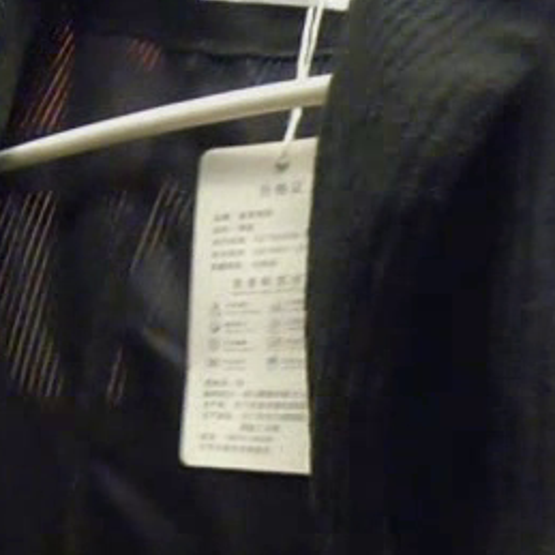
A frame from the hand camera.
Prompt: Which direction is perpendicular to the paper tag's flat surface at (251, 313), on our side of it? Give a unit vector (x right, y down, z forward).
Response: (-0.36, -0.18, -0.92)

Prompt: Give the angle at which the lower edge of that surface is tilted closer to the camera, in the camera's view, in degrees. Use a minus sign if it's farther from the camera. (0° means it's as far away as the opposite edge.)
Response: 8

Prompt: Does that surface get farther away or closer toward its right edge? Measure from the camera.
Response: closer

